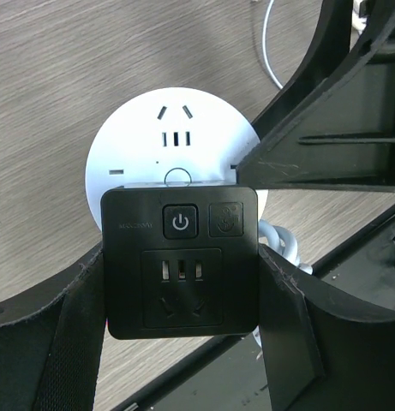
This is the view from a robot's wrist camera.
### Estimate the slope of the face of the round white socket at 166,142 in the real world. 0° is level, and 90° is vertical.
15 deg

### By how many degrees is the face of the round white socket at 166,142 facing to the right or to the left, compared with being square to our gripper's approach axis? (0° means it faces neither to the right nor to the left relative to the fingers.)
4 deg right

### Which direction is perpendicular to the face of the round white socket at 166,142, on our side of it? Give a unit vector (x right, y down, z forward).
x=0.07, y=0.10, z=-0.99

